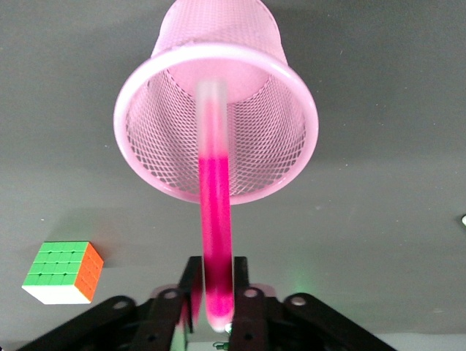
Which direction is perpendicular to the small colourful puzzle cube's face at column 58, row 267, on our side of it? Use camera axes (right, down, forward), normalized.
[0.01, -0.68, -0.73]
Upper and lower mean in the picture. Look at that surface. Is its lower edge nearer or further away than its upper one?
nearer
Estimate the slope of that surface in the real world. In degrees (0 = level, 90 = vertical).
90 degrees
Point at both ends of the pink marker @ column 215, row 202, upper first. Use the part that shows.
column 210, row 80 and column 220, row 331
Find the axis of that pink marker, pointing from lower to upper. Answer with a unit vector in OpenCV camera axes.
[-0.03, -0.99, -0.14]
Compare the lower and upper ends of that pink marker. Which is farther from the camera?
lower
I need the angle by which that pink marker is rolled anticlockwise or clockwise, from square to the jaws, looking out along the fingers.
anticlockwise by 1 degree
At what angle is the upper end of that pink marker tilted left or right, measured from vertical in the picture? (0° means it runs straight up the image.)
left by 2 degrees
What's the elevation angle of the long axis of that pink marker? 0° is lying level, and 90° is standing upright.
38 degrees
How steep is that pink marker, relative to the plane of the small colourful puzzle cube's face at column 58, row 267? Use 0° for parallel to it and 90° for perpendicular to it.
51 degrees
